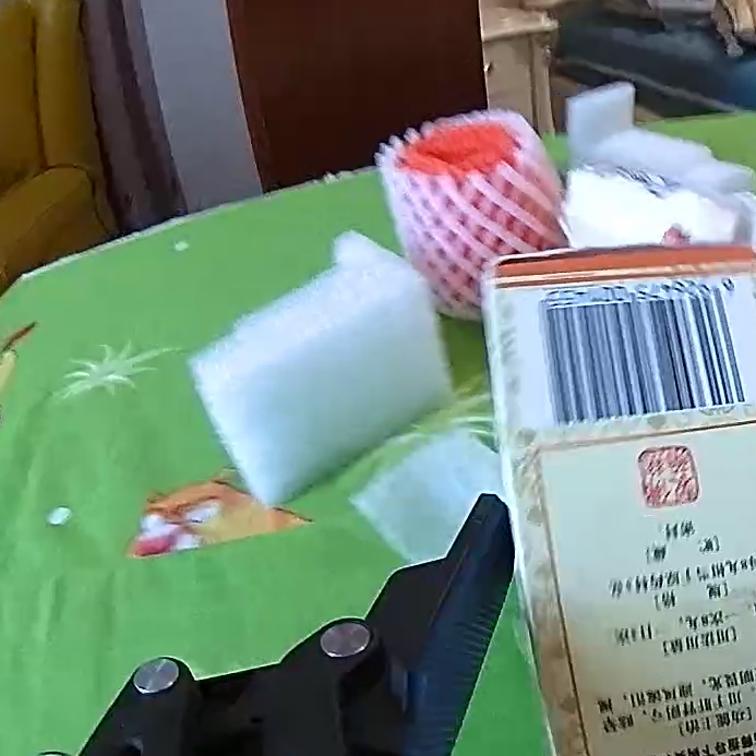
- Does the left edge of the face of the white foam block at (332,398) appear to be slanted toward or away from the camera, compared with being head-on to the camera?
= Toward.
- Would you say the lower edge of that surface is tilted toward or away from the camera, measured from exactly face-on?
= Away.
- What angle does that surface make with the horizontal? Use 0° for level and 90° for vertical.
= 87 degrees.
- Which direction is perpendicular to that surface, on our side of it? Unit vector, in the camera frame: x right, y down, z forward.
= (0.39, 0.41, -0.82)
